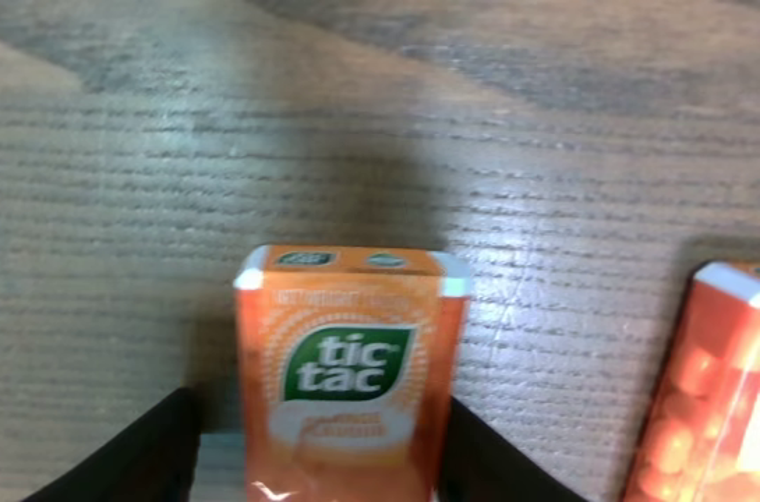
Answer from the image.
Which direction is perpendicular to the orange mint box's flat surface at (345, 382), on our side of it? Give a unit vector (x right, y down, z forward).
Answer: (0.13, 0.26, -0.96)
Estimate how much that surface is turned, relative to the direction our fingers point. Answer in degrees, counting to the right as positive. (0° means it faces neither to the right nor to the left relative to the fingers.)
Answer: 2
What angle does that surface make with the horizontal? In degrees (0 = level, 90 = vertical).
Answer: 2°
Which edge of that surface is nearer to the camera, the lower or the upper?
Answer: Upper
